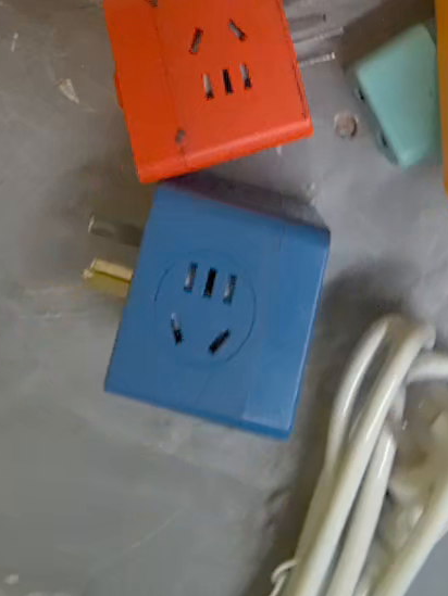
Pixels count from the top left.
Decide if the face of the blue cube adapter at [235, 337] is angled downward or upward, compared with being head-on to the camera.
Down.

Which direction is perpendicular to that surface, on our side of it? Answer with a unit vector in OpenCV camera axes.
(-0.01, 0.23, -0.97)

